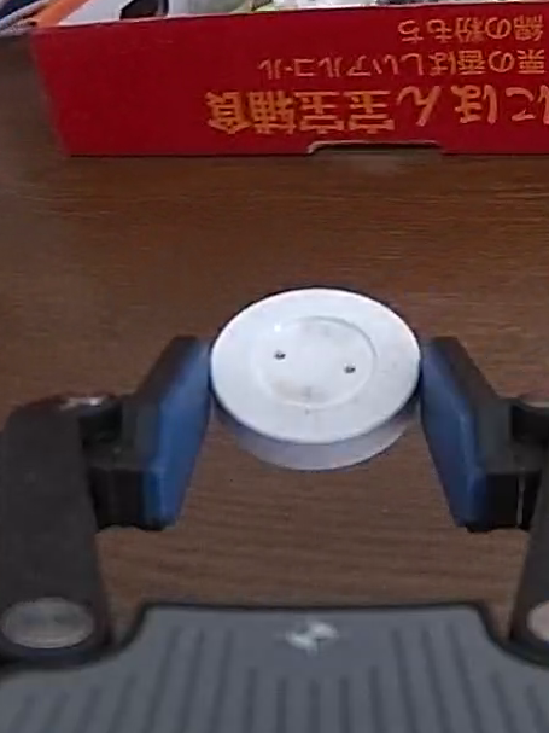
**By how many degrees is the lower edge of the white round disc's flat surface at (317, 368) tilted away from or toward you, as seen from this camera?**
40° toward me

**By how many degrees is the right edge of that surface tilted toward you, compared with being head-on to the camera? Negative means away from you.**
1

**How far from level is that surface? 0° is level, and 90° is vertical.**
11°

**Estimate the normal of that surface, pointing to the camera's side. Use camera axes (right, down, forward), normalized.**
[-0.05, -0.65, -0.76]

